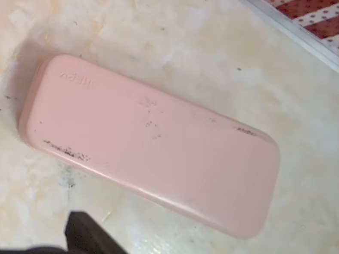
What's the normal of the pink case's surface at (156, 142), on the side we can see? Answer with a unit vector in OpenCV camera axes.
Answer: x=0.56, y=-0.01, z=-0.83
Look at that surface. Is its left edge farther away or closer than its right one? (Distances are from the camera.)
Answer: closer
